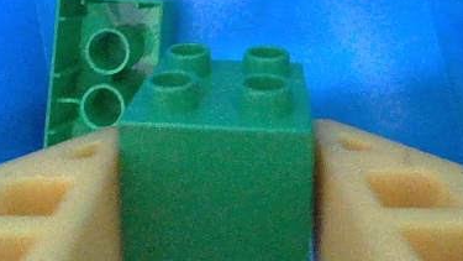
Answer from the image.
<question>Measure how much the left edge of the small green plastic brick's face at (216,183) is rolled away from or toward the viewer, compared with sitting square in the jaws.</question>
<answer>4 degrees away</answer>
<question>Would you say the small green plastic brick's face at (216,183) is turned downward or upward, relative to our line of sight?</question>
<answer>down</answer>
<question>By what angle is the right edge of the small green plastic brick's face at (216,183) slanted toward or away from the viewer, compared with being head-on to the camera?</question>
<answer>4 degrees toward</answer>
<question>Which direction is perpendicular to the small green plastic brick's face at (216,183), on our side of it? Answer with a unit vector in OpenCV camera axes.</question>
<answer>x=-0.04, y=0.44, z=-0.90</answer>
